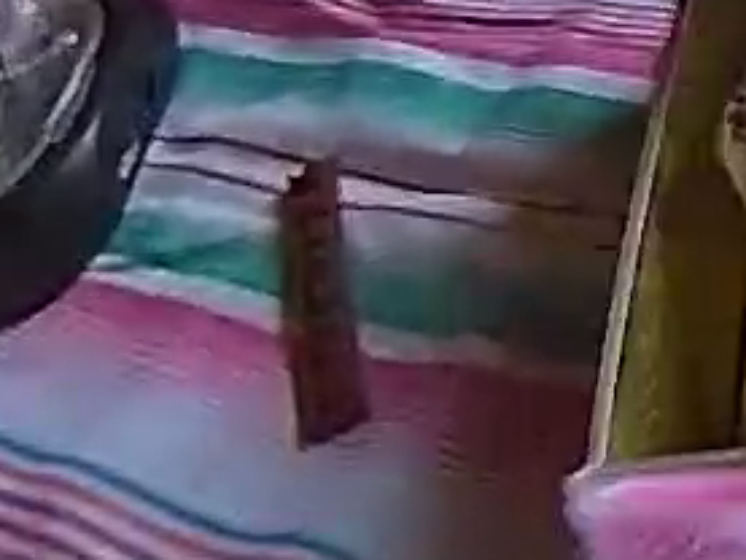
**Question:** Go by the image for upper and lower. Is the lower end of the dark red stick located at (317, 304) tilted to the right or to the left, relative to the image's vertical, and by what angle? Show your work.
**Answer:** Ends: lower (335, 444); upper (305, 162)
Result: 6 degrees to the right

